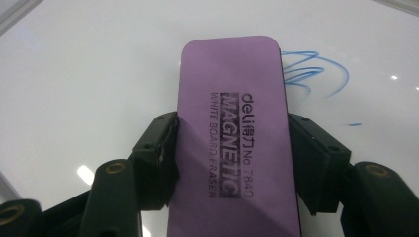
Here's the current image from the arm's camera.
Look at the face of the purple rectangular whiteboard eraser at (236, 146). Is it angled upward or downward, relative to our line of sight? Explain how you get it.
Normal (right, down, forward): (-0.11, -0.27, -0.96)
Result: Up.
